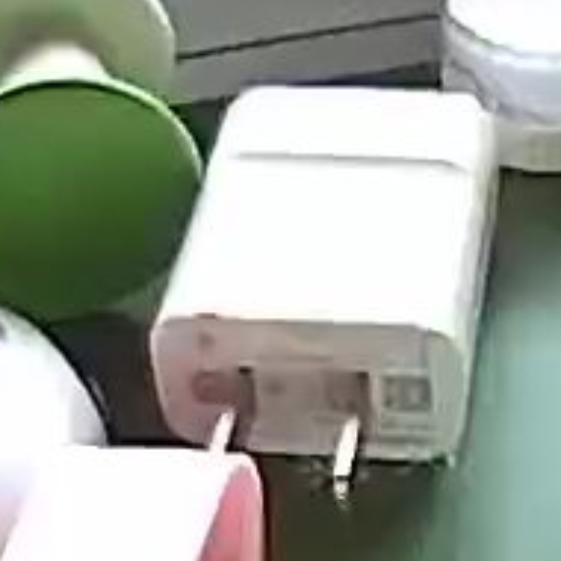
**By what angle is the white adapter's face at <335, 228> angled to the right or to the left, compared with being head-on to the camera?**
left by 5°

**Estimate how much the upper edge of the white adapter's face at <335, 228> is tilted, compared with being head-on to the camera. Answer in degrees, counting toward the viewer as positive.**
-49

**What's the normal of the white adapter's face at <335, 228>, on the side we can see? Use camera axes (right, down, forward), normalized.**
(-0.08, -0.74, -0.67)

